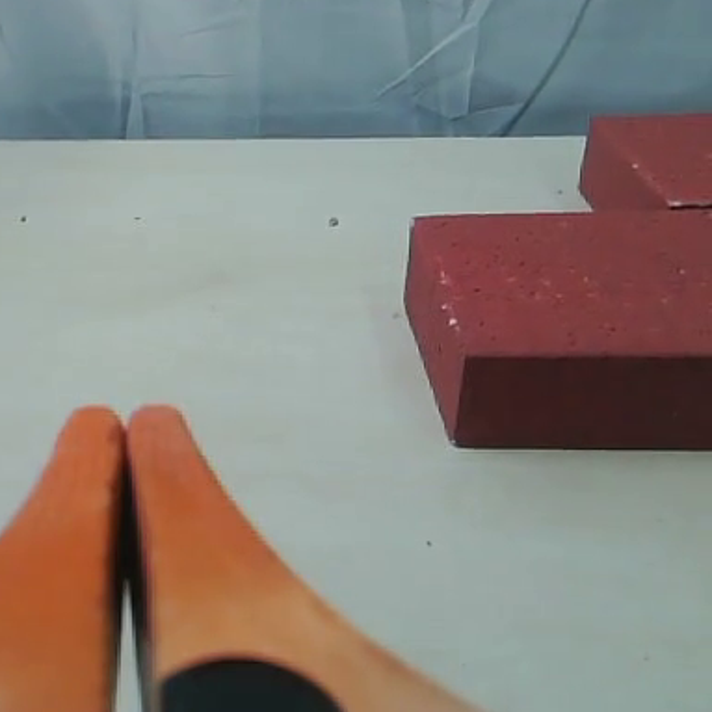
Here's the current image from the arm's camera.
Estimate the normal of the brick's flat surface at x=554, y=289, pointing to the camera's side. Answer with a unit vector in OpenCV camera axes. [0.07, -0.80, -0.59]
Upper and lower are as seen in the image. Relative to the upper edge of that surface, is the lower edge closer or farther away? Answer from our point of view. closer
